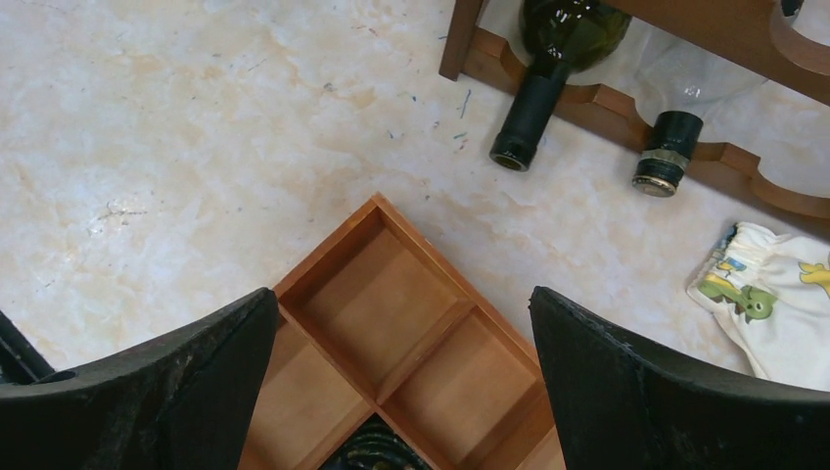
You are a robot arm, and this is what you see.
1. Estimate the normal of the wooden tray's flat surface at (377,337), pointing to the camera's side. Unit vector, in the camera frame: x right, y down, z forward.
[0.06, -0.15, -0.99]
